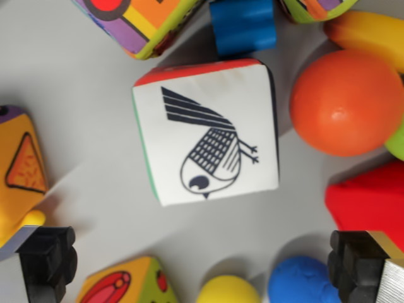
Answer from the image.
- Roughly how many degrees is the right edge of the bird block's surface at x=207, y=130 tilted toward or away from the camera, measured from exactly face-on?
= 0°.
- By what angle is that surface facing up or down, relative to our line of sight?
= Down by 12°.
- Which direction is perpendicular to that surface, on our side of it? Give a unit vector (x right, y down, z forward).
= (-0.01, 0.27, -0.96)
